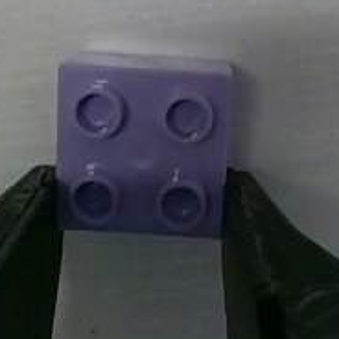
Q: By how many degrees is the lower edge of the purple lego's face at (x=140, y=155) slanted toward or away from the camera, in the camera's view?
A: 7° away
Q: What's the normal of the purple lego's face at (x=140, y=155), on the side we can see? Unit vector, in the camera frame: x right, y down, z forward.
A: [0.03, 0.14, -0.99]
